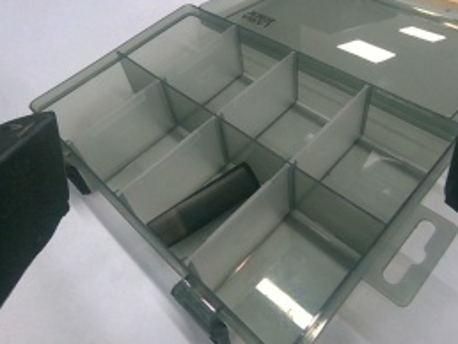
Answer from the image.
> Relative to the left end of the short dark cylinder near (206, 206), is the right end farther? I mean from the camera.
Yes.
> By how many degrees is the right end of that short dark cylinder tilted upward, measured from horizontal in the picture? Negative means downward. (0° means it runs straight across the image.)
32
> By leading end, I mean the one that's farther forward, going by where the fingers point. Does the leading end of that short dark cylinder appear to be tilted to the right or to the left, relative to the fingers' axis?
Right.
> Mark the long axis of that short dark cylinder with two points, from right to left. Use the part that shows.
(254, 175) and (156, 237)
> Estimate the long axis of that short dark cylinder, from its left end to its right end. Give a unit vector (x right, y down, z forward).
x=0.81, y=-0.49, z=0.32
